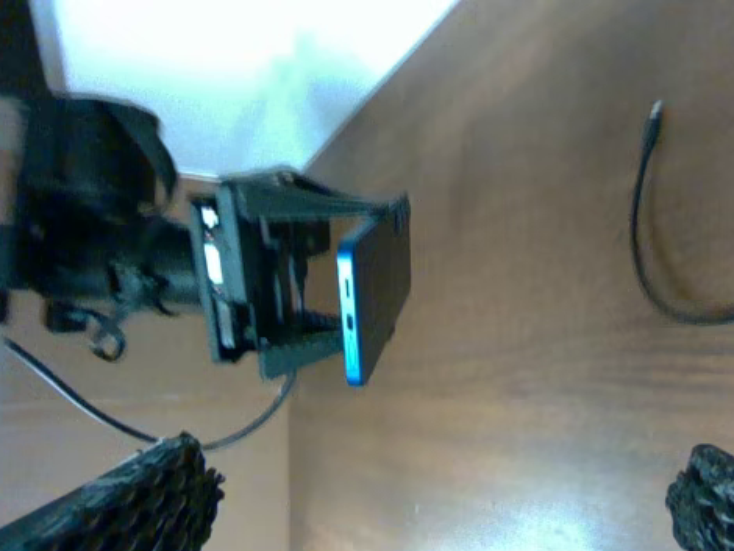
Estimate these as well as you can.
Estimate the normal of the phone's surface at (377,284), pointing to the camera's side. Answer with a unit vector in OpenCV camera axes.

x=0.94, y=0.00, z=-0.33

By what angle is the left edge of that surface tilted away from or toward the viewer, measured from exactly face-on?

72 degrees toward

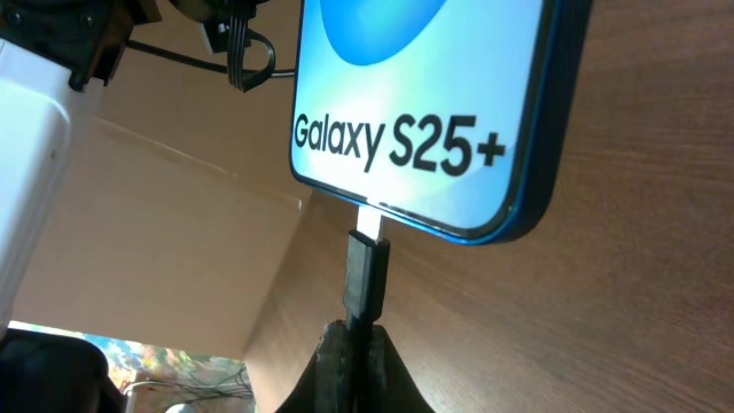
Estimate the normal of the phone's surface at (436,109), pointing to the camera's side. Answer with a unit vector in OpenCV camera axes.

x=-0.76, y=-0.04, z=-0.64

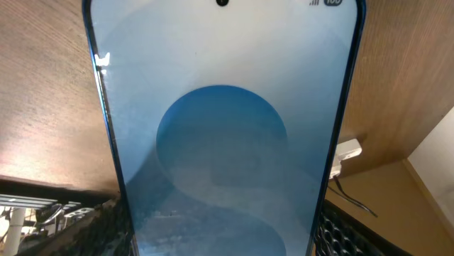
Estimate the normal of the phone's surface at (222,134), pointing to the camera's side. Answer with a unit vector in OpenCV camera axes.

x=0.02, y=0.34, z=-0.94

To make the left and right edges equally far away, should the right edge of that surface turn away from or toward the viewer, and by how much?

0 degrees

